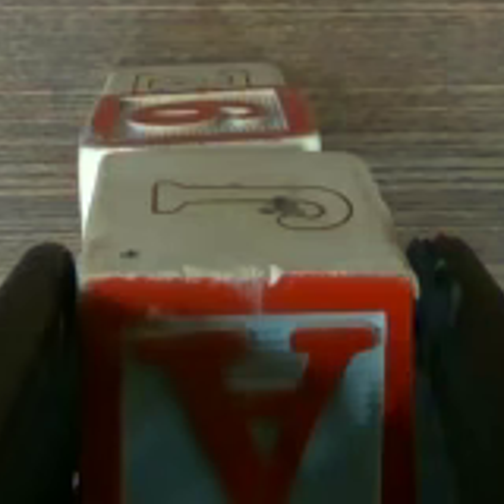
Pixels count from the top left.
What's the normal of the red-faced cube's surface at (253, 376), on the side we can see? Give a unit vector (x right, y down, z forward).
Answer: [0.06, 0.29, -0.96]
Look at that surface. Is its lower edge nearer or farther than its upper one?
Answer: farther
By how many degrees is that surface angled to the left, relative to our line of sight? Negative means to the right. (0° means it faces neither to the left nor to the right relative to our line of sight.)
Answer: -4
